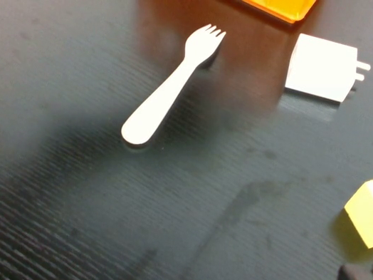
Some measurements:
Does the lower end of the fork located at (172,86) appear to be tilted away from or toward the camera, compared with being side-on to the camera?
toward
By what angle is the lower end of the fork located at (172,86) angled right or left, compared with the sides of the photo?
left by 36°
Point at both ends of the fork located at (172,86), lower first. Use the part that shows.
(129,143) and (216,24)
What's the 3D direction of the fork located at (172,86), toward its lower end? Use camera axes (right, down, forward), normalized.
[-0.43, 0.68, -0.59]
